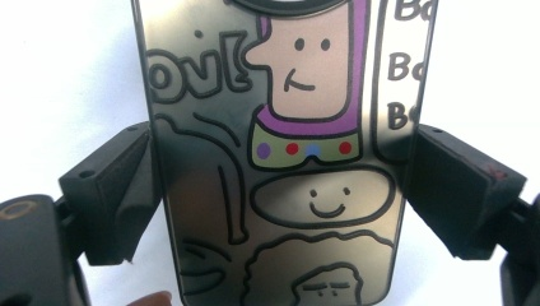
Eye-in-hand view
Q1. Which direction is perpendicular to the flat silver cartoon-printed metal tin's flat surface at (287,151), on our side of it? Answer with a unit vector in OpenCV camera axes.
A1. x=0.07, y=0.30, z=-0.95

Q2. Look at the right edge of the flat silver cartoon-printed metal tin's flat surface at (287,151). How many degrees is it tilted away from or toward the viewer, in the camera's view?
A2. away by 8°

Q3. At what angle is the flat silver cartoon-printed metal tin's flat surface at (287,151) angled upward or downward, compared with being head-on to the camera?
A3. down by 17°

